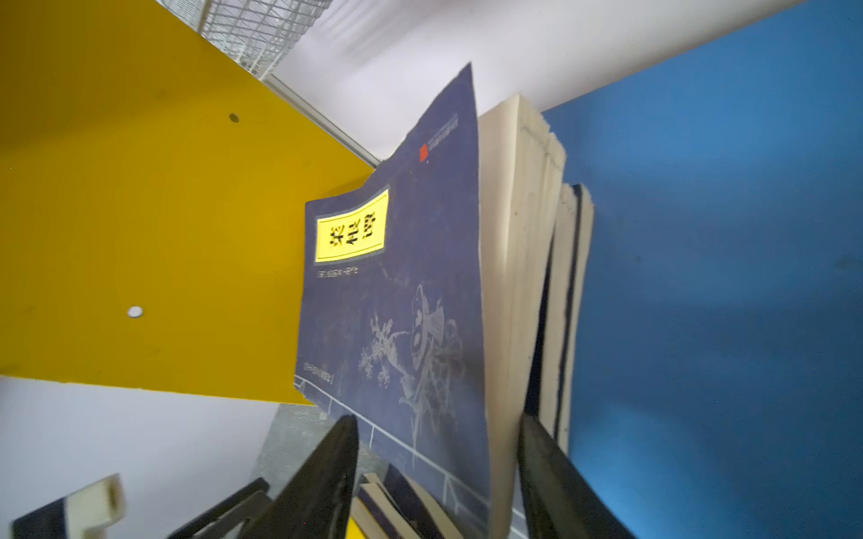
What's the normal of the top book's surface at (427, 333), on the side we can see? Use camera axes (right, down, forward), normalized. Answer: (-0.80, -0.14, -0.58)
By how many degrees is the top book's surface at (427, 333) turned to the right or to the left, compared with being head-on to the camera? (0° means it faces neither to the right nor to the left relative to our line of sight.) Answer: left by 54°
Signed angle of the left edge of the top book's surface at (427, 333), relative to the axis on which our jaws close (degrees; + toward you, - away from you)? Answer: -53
